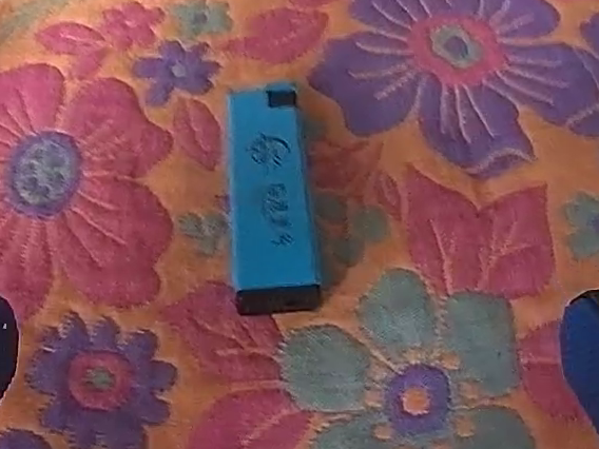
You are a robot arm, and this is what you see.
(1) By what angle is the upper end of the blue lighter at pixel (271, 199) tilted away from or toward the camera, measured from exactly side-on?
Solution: 38 degrees away
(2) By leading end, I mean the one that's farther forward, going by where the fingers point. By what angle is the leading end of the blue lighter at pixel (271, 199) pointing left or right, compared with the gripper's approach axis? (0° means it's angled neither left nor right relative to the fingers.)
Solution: 5 degrees left
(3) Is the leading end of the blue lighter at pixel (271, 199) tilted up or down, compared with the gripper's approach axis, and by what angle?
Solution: 31 degrees up
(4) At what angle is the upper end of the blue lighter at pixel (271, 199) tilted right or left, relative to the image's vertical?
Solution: 4 degrees left
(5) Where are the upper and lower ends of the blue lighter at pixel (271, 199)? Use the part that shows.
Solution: (262, 84) and (279, 313)
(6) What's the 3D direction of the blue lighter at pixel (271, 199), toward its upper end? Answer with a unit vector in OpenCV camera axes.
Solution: (-0.09, -0.82, 0.56)
